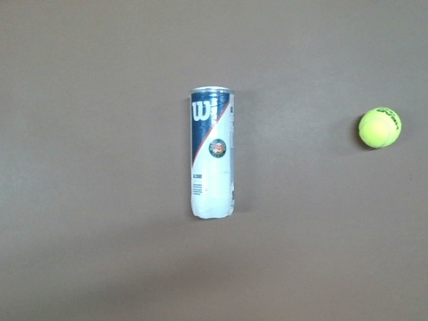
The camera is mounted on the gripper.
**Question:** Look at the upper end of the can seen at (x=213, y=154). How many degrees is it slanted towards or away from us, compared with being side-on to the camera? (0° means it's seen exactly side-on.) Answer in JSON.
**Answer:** {"direction": "away", "degrees": 1}

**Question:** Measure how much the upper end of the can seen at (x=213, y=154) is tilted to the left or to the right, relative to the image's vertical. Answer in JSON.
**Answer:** {"direction": "right", "degrees": 2}

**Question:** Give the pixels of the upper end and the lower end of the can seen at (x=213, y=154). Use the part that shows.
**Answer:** (x=215, y=86) and (x=211, y=218)

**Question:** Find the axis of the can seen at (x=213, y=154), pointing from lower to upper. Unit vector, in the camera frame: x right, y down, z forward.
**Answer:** x=0.04, y=-1.00, z=0.01

